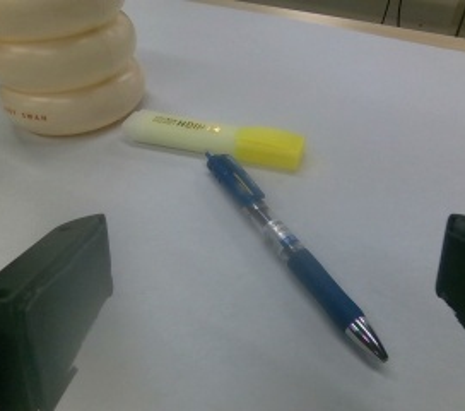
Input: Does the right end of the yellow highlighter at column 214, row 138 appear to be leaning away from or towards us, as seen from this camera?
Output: Towards.
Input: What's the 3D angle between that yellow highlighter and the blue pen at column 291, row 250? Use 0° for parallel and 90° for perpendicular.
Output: 44 degrees.
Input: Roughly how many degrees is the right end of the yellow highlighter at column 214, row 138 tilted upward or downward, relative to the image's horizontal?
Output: Down by 9 degrees.
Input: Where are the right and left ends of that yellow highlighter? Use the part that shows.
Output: column 303, row 153 and column 122, row 123
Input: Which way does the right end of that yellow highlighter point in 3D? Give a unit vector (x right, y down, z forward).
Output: x=0.95, y=0.20, z=-0.26
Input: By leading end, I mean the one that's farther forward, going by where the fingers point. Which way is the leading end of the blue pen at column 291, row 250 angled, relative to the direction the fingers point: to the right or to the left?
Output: Left.
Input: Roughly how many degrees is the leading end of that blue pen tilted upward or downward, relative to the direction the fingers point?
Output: Up by 25 degrees.
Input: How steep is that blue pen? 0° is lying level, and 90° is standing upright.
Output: 1 degree.
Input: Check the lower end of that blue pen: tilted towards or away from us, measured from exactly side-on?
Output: Towards.
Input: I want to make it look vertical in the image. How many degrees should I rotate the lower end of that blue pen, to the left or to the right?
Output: Turn it left by 39 degrees.
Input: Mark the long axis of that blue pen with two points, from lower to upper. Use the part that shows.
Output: column 382, row 362 and column 210, row 150
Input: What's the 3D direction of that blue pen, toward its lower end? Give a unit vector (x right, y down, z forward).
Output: x=0.46, y=0.61, z=-0.65
